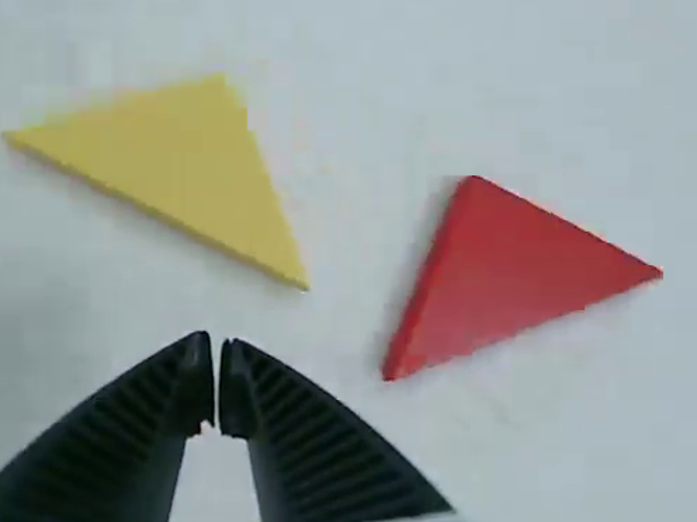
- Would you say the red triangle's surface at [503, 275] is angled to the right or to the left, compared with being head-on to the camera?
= To the right
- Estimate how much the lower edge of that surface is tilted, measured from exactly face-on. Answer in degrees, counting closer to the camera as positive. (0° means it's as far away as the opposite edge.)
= 7
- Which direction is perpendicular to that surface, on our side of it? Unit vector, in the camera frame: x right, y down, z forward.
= (0.22, -0.13, -0.97)
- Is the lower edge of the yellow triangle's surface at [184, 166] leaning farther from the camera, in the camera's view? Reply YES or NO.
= NO
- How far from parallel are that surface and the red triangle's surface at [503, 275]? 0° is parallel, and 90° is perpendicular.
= 1°
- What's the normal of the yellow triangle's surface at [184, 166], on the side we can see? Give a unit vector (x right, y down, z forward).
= (0.23, -0.14, -0.96)
